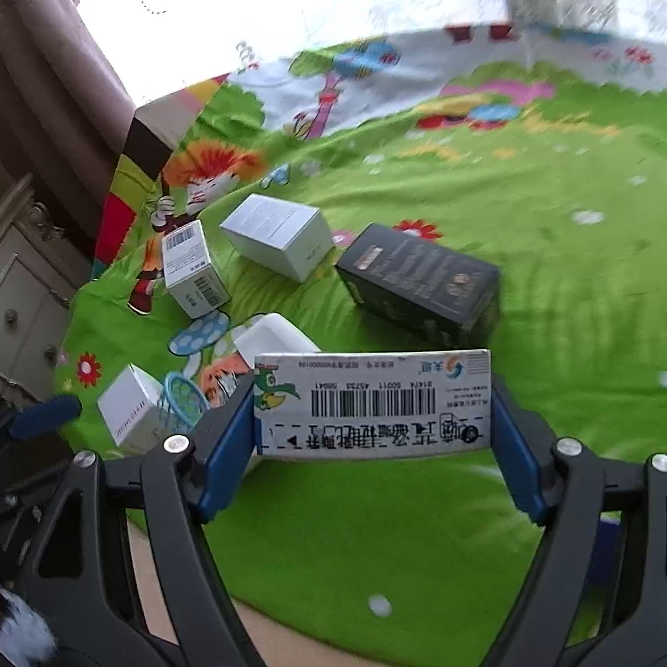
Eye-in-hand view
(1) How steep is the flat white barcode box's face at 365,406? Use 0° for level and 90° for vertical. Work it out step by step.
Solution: Normal (right, down, forward): (0.02, -0.11, -0.99)
Up: (-0.36, -0.51, -0.78)
Result: 35°.
